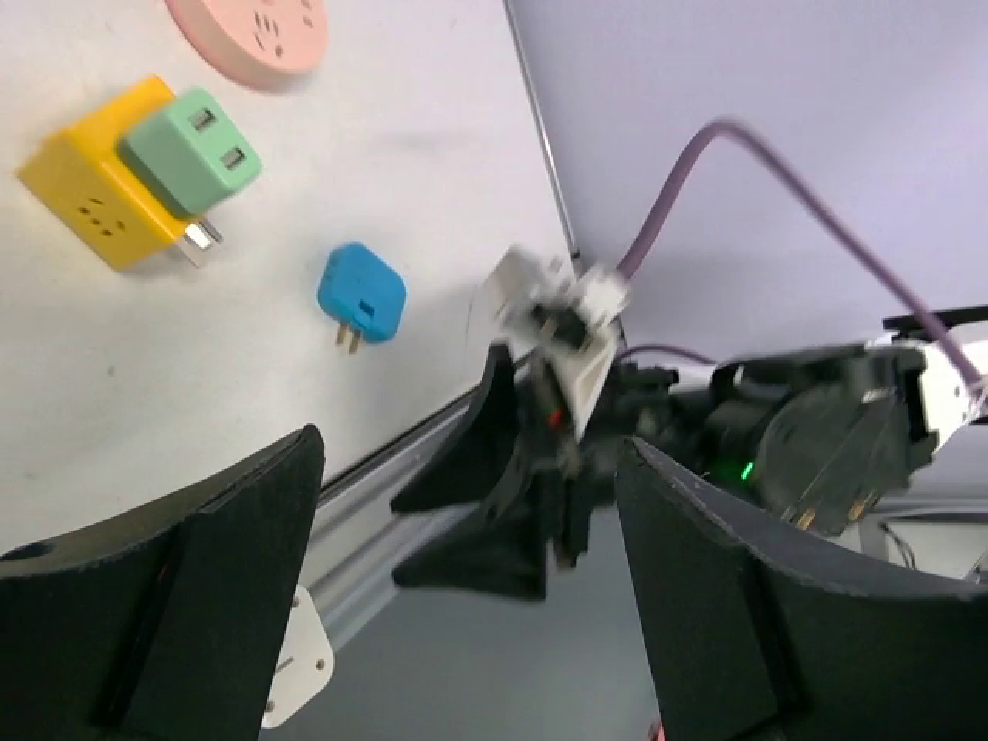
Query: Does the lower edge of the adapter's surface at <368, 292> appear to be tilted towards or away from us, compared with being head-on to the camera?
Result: Towards us
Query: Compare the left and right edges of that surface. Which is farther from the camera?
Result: The right edge
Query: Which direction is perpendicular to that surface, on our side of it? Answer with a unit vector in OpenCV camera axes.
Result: (0.80, -0.11, -0.59)
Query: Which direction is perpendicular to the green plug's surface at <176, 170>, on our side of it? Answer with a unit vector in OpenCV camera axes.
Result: (-0.29, 0.69, -0.67)
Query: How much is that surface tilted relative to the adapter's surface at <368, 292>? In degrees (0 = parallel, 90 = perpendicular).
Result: 85°
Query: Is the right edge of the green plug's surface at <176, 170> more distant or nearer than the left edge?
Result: Nearer
